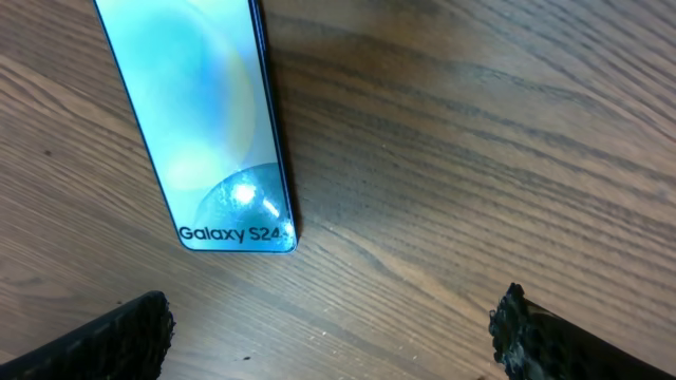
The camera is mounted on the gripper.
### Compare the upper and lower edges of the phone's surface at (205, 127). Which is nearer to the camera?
upper

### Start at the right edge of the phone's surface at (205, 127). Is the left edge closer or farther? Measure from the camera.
farther

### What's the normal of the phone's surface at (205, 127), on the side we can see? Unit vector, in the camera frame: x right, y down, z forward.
x=-0.14, y=0.45, z=-0.88

